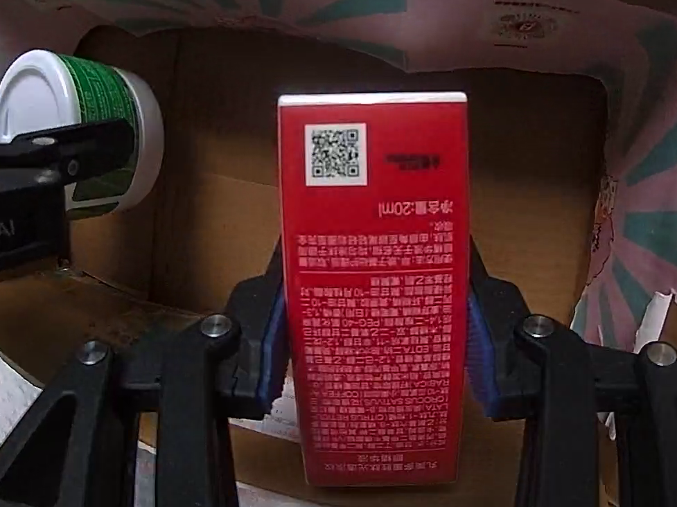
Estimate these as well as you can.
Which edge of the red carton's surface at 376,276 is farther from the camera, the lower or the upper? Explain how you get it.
Normal (right, down, forward): [-0.10, 0.21, -0.97]
Result: lower
